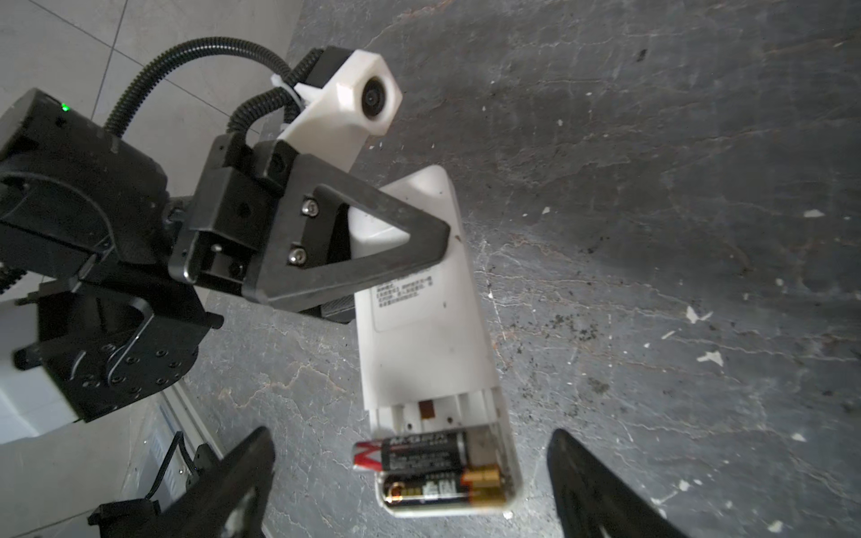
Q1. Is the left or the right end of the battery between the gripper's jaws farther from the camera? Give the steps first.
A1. Ends: right [495, 446]; left [352, 458]
Axis, left to right (right, down, forward): (0.96, -0.22, -0.20)
Result: left

